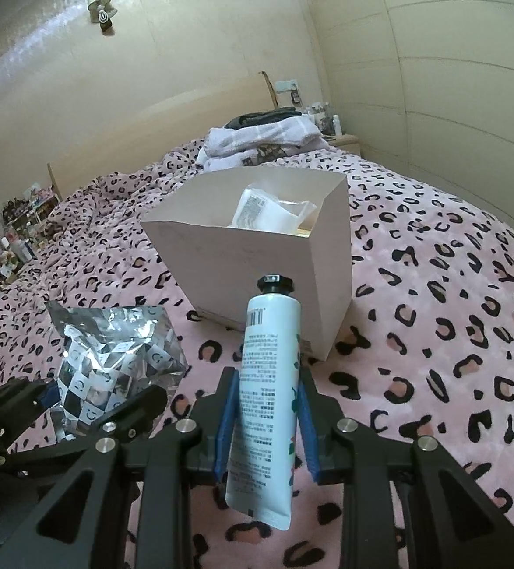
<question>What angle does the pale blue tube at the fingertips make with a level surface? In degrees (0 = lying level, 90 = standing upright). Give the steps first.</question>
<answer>Ends: upper [279, 275]; lower [255, 529]
Axis, lower to upper (right, down, forward): [0.10, -0.94, 0.34]
Up: [-0.25, -0.71, -0.66]
Result: 25 degrees</answer>
